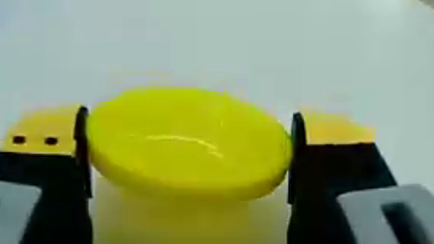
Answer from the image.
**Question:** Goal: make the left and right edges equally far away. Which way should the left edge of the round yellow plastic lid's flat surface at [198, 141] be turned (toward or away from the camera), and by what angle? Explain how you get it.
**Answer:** Normal (right, down, forward): (0.10, -0.80, -0.59)
Result: turn it 7° away from the camera

